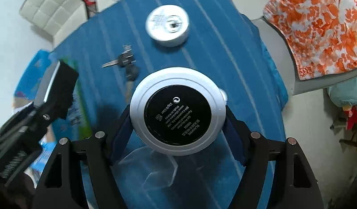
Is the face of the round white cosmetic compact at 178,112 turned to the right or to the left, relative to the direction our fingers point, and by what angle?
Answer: 5 degrees left.
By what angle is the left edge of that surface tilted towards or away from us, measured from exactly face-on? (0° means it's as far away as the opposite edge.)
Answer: 4 degrees away.
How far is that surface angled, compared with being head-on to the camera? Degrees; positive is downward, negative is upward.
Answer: 17
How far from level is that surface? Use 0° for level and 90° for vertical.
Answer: 9 degrees.
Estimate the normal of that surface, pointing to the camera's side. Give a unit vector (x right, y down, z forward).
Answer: x=-0.07, y=0.24, z=-0.97
